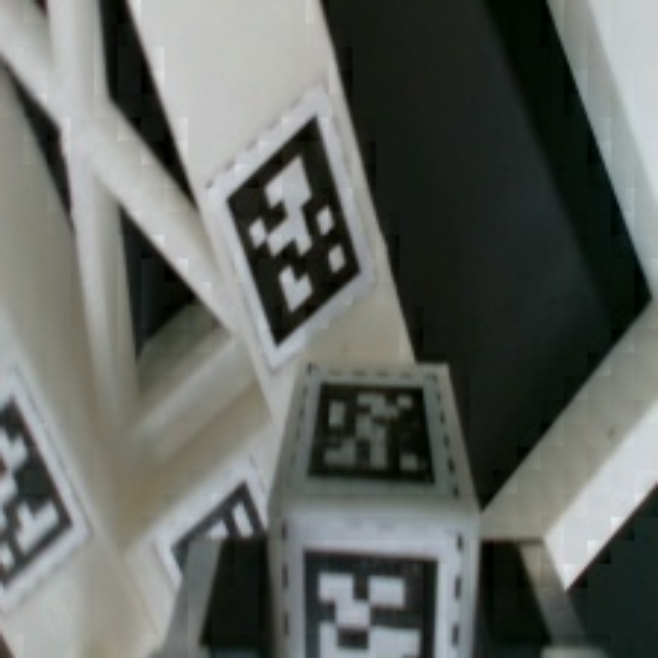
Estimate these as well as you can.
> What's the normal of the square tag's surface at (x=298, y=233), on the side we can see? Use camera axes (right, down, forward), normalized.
x=0.04, y=0.36, z=-0.93
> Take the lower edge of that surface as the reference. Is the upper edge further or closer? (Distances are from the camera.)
closer
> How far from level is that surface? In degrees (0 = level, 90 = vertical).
1°
